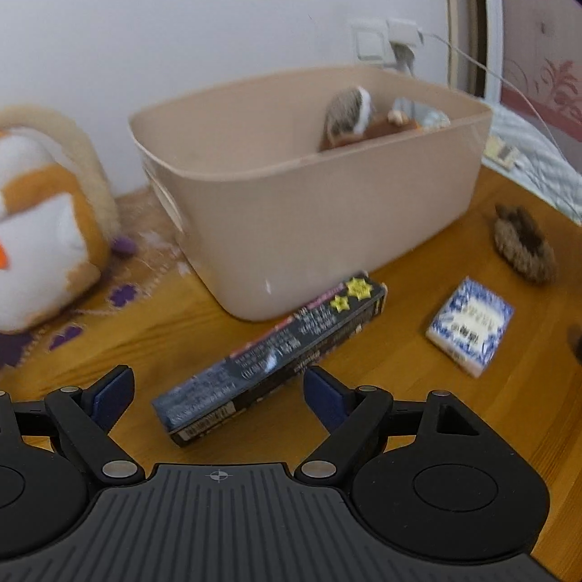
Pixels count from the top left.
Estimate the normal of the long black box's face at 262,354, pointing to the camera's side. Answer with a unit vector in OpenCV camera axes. x=0.00, y=-0.66, z=-0.75
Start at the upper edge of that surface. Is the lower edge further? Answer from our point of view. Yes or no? no
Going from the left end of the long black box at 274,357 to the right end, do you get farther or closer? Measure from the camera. farther
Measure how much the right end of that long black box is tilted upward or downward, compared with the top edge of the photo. 35° up
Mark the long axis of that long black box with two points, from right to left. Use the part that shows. 379,278 and 164,428
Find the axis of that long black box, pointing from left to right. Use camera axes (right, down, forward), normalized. x=0.76, y=-0.49, z=0.43
